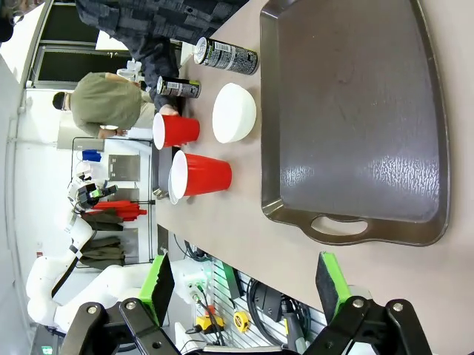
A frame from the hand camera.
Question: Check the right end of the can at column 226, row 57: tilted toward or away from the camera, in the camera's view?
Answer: away

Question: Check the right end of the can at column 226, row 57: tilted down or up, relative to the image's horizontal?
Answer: down

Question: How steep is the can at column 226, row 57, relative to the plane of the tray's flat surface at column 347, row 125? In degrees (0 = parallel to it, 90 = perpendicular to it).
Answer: 87°

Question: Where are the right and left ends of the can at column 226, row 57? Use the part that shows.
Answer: column 257, row 65 and column 194, row 51

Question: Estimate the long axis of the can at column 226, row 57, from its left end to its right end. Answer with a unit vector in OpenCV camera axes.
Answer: (0.89, 0.02, 0.46)

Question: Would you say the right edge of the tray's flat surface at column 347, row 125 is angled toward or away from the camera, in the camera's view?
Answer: toward

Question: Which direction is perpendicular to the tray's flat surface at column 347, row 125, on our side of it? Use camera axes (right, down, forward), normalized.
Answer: (-0.86, -0.01, -0.51)

